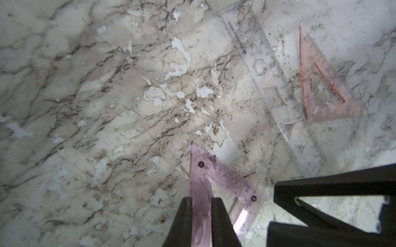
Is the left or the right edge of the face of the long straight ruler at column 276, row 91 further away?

The right edge.

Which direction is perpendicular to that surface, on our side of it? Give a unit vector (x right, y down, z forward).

(0.24, -0.02, -0.97)

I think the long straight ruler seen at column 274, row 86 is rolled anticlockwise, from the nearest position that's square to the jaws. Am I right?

Yes.

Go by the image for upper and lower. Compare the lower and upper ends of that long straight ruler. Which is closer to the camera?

The upper end.

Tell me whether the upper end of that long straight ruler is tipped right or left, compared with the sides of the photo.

Left.

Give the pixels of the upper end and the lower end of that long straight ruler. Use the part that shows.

column 229, row 0 and column 319, row 174

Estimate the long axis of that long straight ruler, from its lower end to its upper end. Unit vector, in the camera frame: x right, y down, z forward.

(-0.55, -0.83, -0.12)

